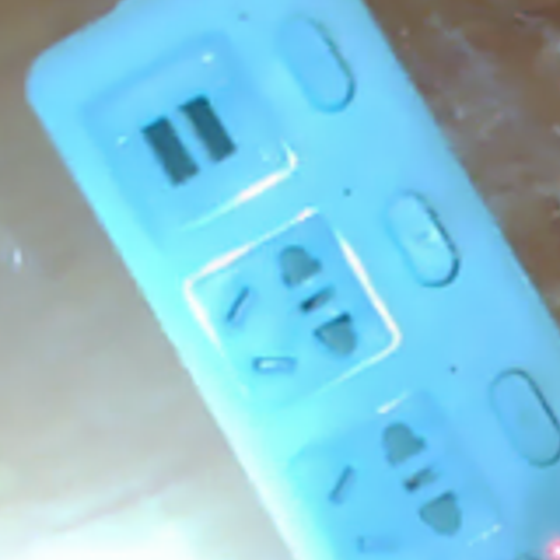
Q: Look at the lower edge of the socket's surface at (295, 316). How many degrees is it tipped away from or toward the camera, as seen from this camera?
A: Toward by 2°
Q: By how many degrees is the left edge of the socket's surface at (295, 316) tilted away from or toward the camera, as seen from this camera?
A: Away by 6°
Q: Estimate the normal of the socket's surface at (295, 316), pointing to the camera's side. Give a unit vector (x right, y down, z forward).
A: (-0.12, -0.06, -0.99)
